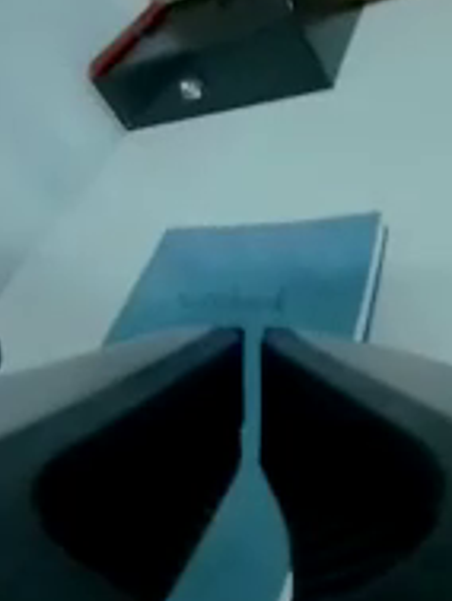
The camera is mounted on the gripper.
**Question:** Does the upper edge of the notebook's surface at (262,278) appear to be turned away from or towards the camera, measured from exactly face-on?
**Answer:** away from the camera

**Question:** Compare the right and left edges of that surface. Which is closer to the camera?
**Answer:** the right edge

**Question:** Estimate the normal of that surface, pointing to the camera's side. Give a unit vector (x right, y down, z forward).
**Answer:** [-0.51, -0.55, -0.66]

